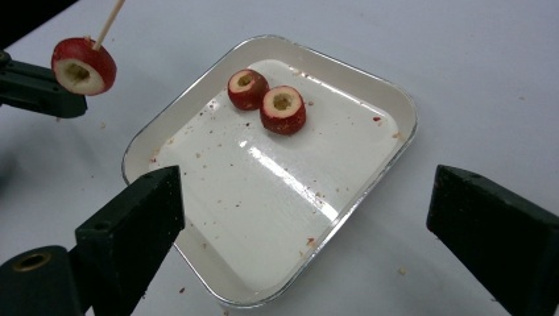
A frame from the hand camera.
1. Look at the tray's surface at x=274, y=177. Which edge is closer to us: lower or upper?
The lower edge
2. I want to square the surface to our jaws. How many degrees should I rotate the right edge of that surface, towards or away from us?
Turn it away from us by 16 deg
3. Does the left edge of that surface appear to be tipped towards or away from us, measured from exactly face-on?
Away from us
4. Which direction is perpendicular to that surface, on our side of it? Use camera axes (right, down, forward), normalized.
(-0.26, -0.48, -0.84)
